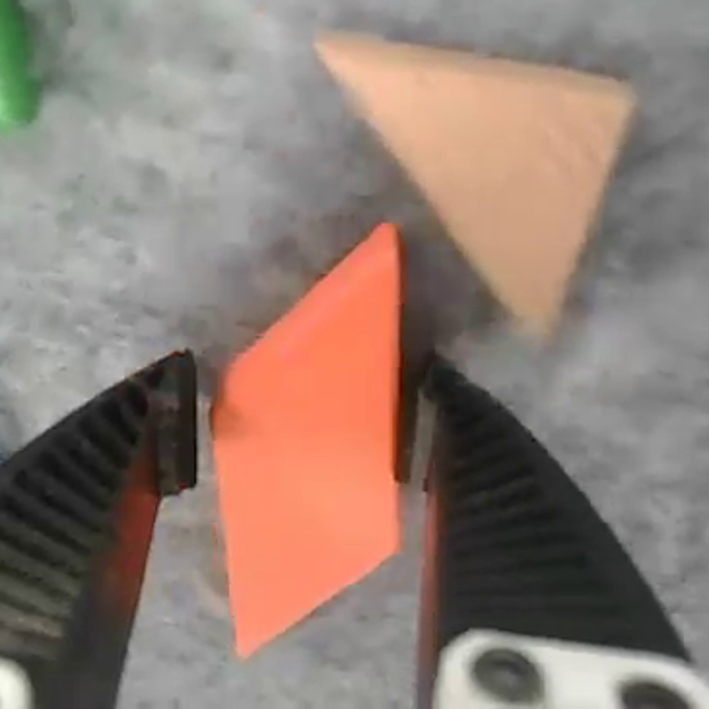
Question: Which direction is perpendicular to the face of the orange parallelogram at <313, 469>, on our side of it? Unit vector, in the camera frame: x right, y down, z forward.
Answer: x=0.01, y=0.56, z=-0.83

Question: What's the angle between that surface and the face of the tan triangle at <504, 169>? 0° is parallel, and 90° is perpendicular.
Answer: 2°

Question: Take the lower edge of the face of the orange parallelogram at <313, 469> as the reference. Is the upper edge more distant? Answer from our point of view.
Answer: nope

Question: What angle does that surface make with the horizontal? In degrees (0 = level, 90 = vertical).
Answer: 2°

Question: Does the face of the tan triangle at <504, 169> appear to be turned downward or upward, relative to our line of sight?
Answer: downward

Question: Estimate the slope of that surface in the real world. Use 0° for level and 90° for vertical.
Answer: 1°

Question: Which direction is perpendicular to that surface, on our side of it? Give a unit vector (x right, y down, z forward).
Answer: x=0.02, y=0.58, z=-0.81

